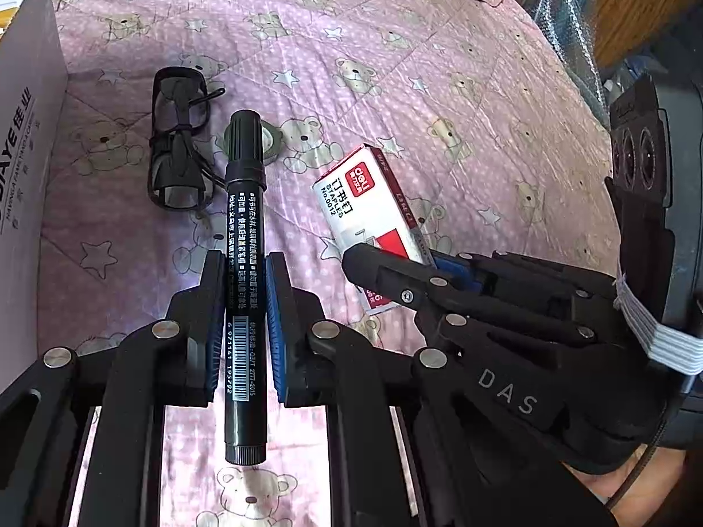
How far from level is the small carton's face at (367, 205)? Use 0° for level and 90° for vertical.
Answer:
63°
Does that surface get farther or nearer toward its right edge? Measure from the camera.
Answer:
nearer
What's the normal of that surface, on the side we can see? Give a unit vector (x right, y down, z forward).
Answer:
[-0.50, 0.23, -0.83]
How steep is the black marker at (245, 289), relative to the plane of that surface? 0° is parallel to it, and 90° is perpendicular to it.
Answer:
20°
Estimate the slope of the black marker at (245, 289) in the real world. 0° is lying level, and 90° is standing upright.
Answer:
6°
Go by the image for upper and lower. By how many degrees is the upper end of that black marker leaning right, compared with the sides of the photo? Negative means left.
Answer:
0
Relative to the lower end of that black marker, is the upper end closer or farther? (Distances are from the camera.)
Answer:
farther
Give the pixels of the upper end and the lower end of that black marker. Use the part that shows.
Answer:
(246, 110) and (244, 464)
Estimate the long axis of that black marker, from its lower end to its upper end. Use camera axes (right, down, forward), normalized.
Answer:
[-0.10, -0.98, 0.20]
